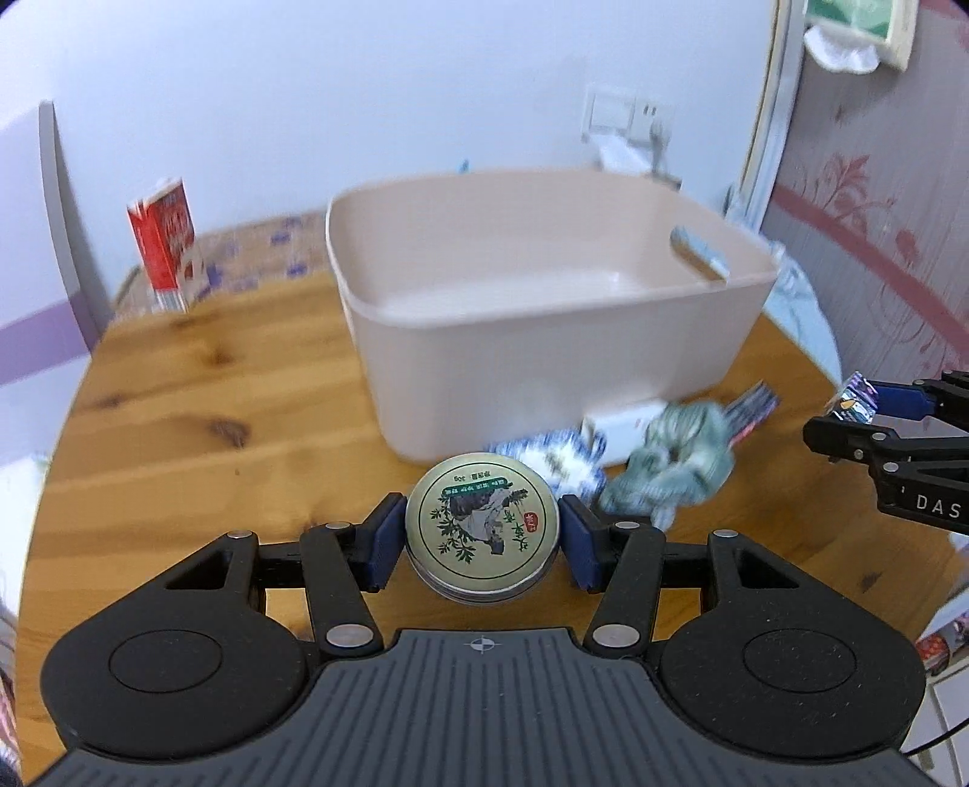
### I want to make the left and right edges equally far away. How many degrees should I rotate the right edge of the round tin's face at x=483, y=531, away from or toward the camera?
Turn it toward the camera by 4°

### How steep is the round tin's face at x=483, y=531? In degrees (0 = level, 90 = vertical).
14°

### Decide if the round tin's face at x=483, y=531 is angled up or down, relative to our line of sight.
Up

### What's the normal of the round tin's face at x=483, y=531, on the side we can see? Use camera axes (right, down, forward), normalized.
(0.07, -0.52, -0.85)

